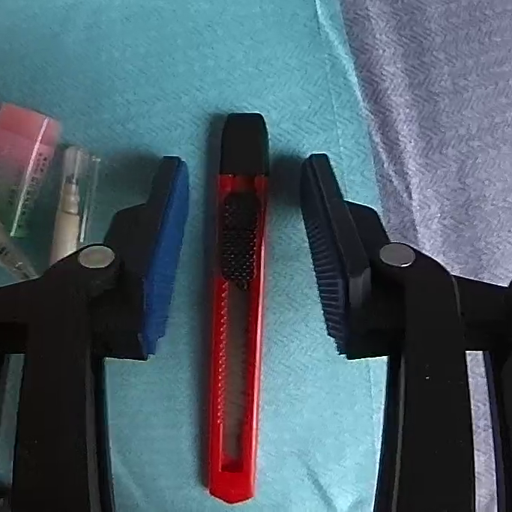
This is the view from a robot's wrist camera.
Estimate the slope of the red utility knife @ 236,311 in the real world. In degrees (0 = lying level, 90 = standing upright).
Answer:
5 degrees
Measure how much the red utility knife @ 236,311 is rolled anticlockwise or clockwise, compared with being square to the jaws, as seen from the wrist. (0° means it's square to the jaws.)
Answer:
2 degrees clockwise
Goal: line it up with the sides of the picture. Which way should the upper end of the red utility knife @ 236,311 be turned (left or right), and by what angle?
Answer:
turn it 2 degrees left
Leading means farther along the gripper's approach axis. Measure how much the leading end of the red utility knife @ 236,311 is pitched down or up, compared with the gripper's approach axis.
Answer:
59 degrees up
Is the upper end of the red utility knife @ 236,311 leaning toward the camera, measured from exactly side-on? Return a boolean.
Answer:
true
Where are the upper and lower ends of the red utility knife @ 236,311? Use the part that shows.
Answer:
243,113 and 229,504
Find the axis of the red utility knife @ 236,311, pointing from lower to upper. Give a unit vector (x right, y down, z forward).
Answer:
(0.03, -0.99, -0.16)
